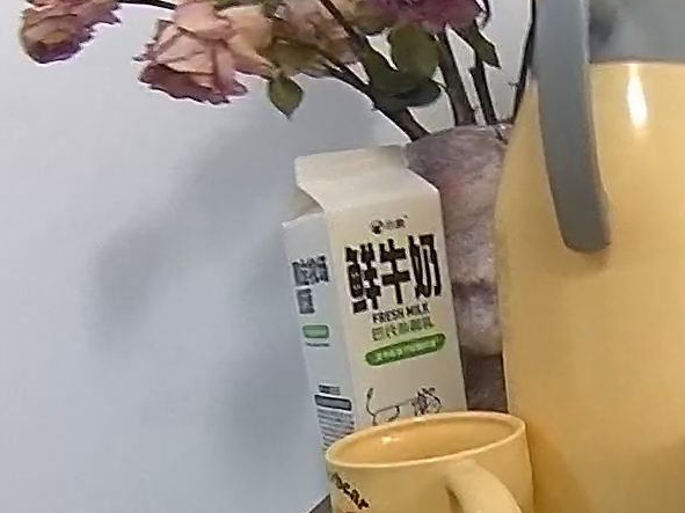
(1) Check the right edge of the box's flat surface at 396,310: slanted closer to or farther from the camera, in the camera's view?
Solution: Farther.
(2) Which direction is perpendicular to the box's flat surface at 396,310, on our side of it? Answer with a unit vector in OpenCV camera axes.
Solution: [0.39, -0.09, -0.92]
